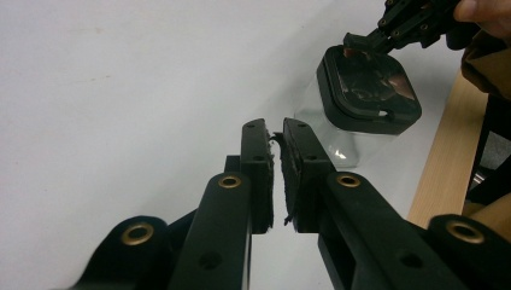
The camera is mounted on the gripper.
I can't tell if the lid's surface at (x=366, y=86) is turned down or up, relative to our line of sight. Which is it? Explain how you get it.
Normal (right, down, forward): x=0.21, y=-0.49, z=-0.85
Result: Up.
